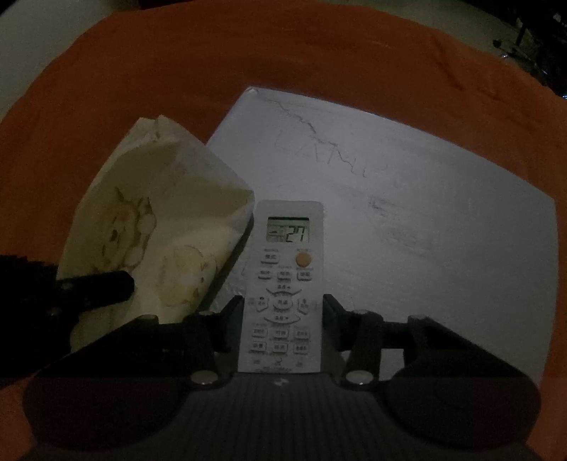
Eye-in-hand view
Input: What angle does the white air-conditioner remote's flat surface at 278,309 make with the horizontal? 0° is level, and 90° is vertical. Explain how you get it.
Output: Normal (right, down, forward): (-0.02, -0.49, -0.87)
Up: (-0.10, -0.35, -0.93)
Result: 10°
